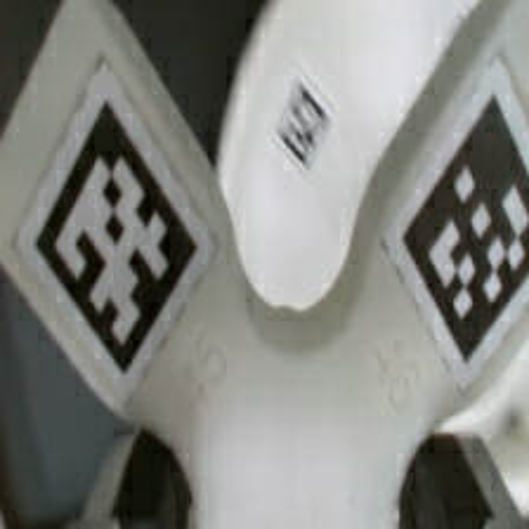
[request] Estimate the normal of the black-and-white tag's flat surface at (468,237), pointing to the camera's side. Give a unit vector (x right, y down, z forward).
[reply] x=0.00, y=0.34, z=-0.94
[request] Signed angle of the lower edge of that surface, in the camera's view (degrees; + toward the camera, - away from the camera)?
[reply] -20
